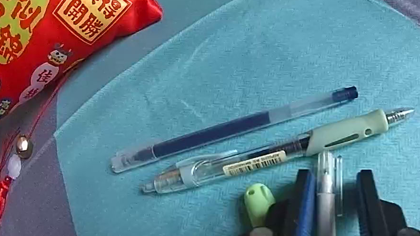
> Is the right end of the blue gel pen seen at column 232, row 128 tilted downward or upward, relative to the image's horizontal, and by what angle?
17 degrees up
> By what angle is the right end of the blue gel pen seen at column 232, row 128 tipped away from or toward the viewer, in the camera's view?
14 degrees toward
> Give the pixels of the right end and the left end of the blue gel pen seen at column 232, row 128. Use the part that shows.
column 357, row 91 and column 111, row 166
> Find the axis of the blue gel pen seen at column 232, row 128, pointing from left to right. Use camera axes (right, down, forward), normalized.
(0.92, -0.28, -0.26)
